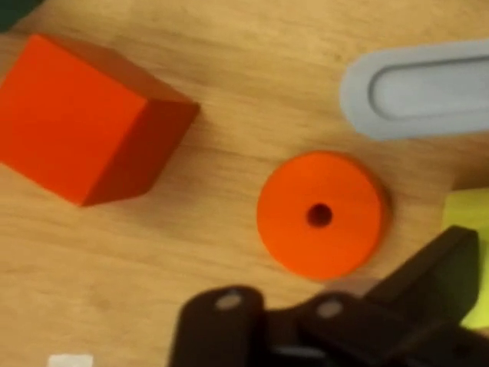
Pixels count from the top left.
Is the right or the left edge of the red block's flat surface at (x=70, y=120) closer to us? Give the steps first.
Normal (right, down, forward): x=-0.35, y=0.11, z=-0.93
Result: the right edge
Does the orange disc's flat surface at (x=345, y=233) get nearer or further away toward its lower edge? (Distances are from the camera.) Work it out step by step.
Normal (right, down, forward): x=-0.35, y=0.12, z=-0.93
Result: further away
